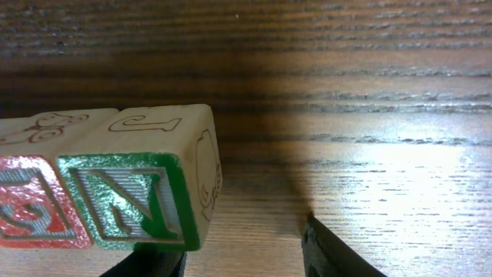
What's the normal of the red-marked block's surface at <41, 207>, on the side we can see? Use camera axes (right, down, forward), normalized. [-0.06, 0.41, -0.91]
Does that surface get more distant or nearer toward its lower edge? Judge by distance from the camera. more distant
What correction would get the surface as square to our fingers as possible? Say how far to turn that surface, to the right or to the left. turn it 3° to the right
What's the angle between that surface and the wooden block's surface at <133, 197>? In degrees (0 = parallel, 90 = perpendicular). 1°
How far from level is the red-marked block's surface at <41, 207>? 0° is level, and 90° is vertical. 2°
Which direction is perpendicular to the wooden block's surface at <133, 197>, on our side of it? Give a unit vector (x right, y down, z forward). [-0.06, 0.40, -0.91]
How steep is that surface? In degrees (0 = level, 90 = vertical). 3°
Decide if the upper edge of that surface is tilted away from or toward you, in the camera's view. toward me
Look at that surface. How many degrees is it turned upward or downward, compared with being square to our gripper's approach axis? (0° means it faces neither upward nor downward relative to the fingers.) 1° upward
